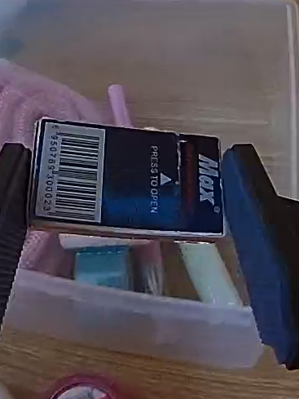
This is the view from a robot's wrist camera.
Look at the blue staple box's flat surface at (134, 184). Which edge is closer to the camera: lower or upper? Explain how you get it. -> Normal (right, down, forward): [0.09, -0.26, -0.96]
Result: Lower
